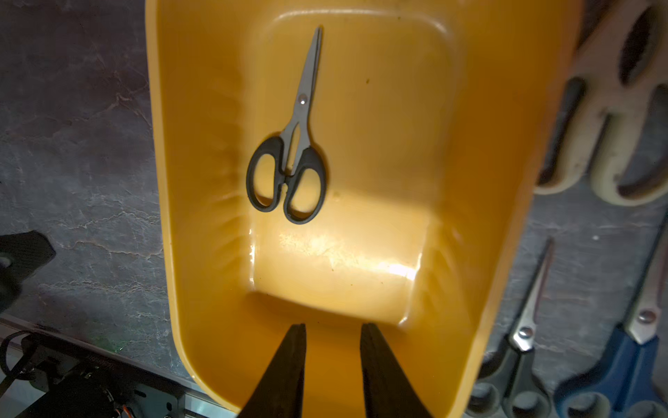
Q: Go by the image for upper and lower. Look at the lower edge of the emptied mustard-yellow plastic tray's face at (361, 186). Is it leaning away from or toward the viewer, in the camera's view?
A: Away
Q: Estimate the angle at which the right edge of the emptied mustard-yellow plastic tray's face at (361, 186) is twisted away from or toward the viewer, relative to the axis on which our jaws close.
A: 9 deg toward
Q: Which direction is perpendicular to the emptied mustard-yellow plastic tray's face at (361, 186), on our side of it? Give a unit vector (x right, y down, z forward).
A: [-0.15, 0.25, -0.96]
